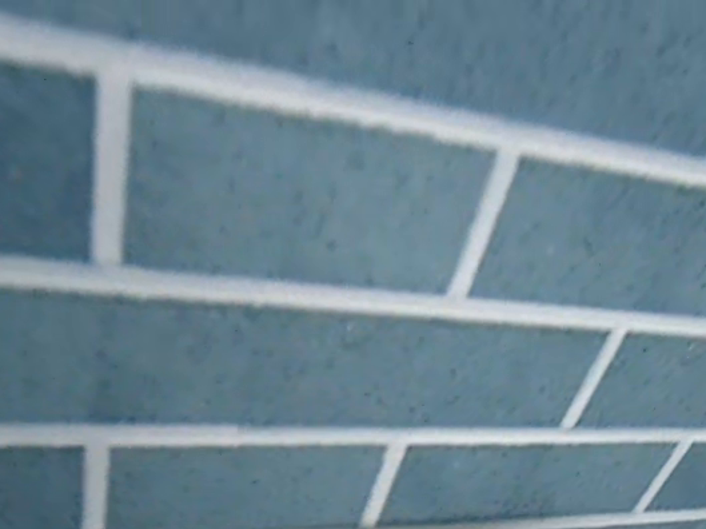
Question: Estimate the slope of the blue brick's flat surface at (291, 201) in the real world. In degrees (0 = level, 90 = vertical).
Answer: 90 degrees.

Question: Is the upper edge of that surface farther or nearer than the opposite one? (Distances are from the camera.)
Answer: Nearer.

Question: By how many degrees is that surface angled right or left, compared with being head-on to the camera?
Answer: 20 degrees right.

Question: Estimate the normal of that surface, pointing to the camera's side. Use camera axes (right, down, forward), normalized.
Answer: [0.32, 0.58, -0.75]

